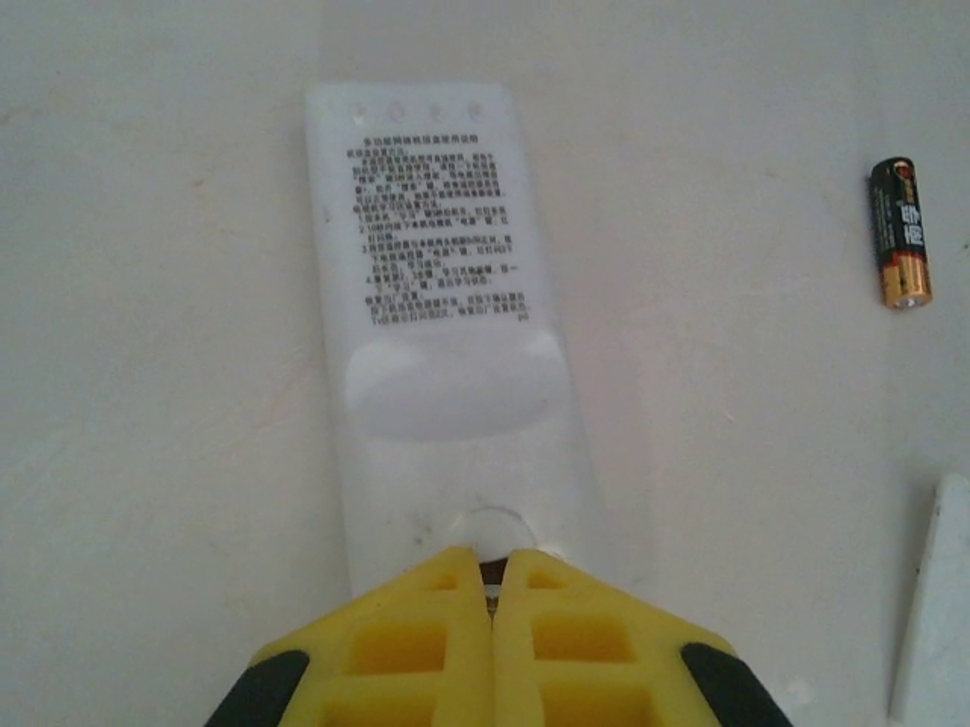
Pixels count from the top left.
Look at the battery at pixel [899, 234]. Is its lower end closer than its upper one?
yep
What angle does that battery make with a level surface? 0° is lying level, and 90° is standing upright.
0 deg
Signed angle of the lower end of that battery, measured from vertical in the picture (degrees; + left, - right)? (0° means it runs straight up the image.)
-10
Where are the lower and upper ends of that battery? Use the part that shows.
[911, 308] and [886, 159]
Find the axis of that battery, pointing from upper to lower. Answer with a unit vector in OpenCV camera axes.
[-0.06, 0.95, -0.29]
